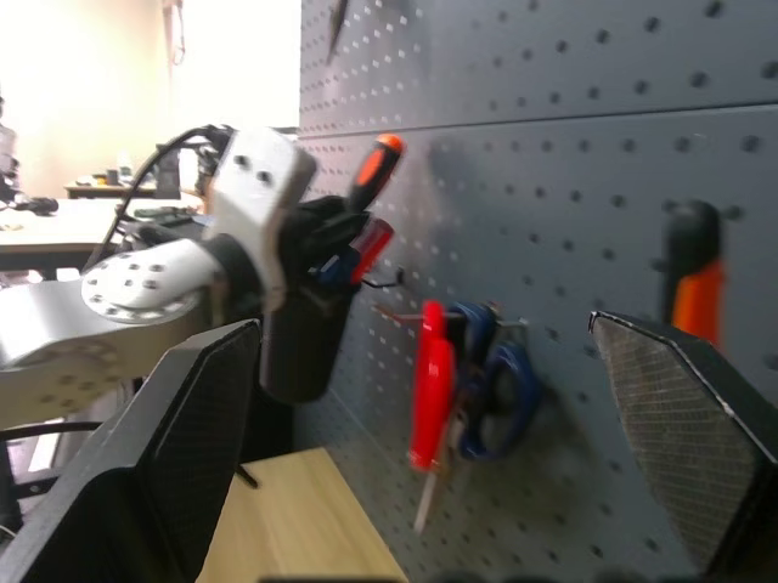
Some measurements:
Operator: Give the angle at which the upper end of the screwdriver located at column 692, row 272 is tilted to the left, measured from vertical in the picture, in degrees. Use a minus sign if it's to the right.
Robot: -1
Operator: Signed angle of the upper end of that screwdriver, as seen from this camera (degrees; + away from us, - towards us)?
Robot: -22
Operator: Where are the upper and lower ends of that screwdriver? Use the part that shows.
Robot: column 693, row 201 and column 690, row 344
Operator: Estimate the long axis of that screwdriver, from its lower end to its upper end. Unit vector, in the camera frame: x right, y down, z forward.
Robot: (-0.21, -0.91, -0.35)
